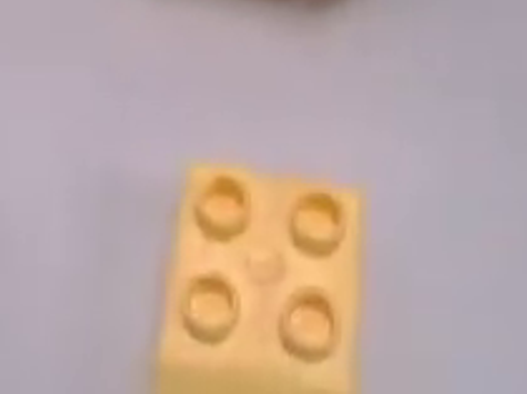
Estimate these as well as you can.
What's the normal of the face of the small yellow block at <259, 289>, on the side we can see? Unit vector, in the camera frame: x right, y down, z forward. [0.03, -0.36, -0.93]
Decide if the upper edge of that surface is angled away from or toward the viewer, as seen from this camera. Away
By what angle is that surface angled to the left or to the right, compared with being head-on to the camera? 2 degrees right
